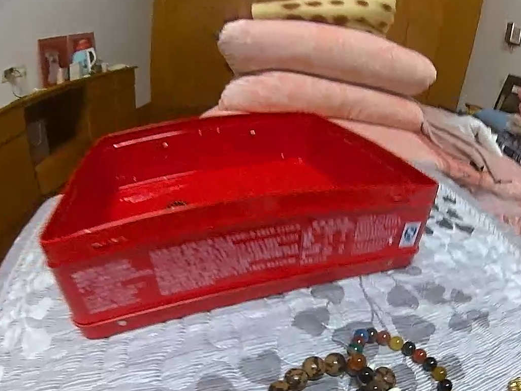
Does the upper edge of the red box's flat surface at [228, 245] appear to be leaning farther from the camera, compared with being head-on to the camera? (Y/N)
N
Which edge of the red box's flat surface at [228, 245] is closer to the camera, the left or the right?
Left
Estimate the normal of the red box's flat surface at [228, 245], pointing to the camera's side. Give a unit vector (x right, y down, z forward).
(0.29, 0.40, -0.87)
